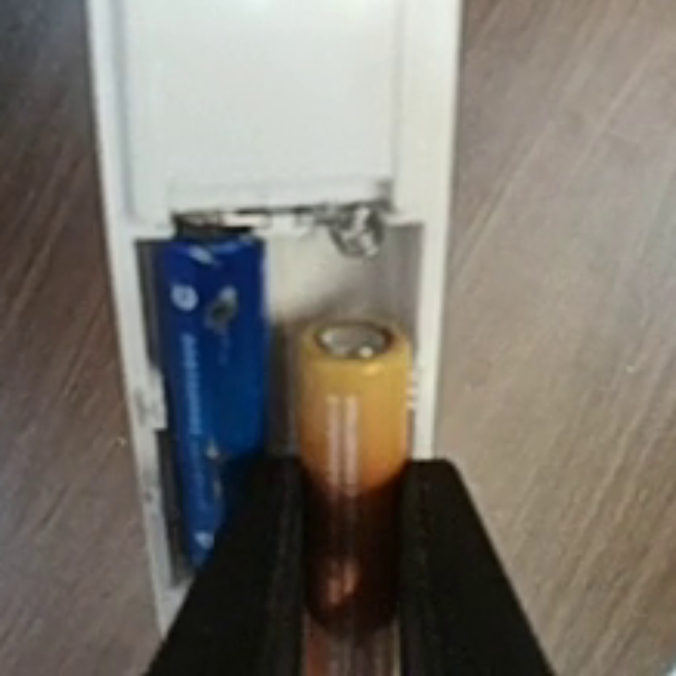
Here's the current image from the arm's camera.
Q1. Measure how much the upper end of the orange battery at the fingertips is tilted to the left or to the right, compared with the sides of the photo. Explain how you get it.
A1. Ends: upper (x=351, y=320); lower (x=354, y=674)
Result: 0 degrees.

